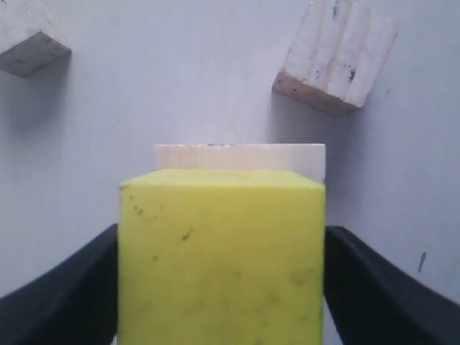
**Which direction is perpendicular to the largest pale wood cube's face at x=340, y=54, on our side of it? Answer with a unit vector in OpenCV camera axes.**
x=0.01, y=0.10, z=-0.99

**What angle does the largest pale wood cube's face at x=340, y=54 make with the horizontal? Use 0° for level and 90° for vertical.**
3 degrees

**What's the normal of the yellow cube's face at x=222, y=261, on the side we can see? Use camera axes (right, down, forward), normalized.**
x=0.03, y=-0.04, z=-1.00

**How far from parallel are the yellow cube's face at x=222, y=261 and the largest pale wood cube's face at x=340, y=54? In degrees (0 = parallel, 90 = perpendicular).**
8 degrees

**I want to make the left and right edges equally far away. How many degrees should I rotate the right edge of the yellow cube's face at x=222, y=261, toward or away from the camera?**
turn it 1 degree toward the camera

